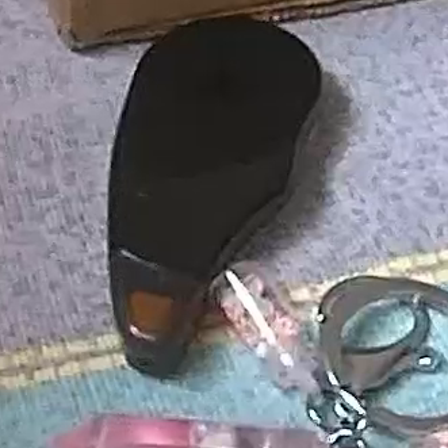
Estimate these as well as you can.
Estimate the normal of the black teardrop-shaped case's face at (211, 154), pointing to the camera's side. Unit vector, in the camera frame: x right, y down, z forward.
[-0.03, -0.64, -0.77]
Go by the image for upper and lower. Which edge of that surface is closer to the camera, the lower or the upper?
lower
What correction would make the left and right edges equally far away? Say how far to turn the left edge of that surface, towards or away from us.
turn it 3° towards us
